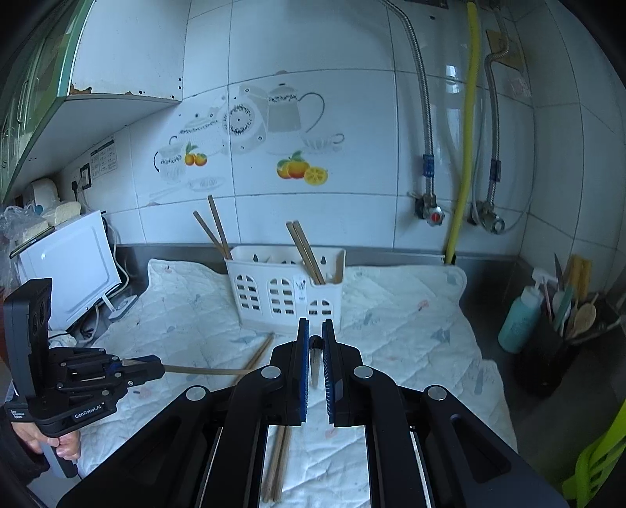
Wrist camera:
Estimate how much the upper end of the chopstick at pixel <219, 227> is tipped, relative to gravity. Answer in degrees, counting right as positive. -8
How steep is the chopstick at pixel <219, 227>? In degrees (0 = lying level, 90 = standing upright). 80°
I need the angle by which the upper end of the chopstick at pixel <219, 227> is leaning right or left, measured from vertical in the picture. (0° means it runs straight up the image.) 18° left
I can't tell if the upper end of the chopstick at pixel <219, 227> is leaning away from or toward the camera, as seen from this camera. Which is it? toward
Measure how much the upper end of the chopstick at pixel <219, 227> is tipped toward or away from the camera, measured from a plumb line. 5° away
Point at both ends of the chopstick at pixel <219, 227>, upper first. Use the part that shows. <209, 195> and <230, 260>
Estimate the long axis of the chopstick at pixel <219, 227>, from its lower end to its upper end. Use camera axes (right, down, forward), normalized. [-0.20, -0.91, -0.37]
